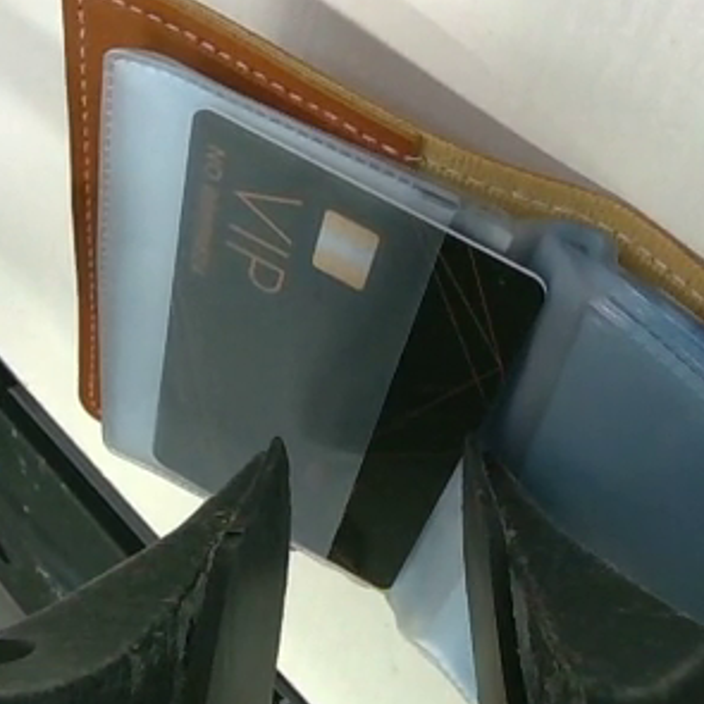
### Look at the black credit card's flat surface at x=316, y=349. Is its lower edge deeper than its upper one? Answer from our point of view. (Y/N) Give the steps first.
Normal (right, down, forward): [-0.45, 0.60, -0.66]
Result: Y

